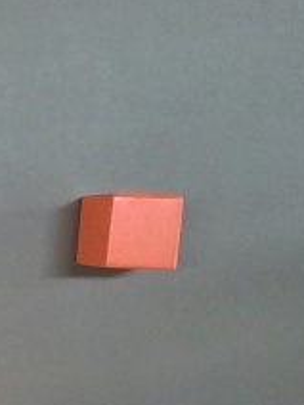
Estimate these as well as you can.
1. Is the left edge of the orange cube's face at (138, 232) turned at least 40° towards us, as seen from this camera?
No
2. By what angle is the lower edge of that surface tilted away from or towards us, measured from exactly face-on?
2° towards us
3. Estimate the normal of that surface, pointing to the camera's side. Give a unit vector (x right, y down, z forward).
[0.48, -0.07, -0.88]
